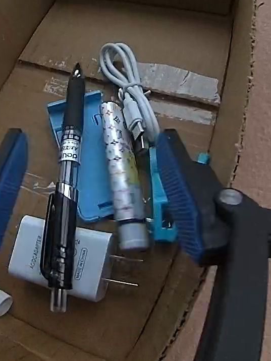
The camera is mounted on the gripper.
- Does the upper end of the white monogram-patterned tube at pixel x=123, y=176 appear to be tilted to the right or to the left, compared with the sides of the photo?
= to the left
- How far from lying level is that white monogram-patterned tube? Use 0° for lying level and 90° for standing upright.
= 2 degrees
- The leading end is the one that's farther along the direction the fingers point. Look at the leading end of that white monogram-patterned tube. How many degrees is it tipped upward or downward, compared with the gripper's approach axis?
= 33 degrees upward
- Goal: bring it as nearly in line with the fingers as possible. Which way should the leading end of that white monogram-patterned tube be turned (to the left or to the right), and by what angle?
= turn it 8 degrees to the right
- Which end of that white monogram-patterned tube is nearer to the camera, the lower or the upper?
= the lower end
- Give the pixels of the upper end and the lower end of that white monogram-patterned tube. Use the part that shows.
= x=109, y=101 and x=136, y=250
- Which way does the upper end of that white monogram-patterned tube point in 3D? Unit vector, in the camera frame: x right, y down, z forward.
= [-0.19, -0.94, 0.30]
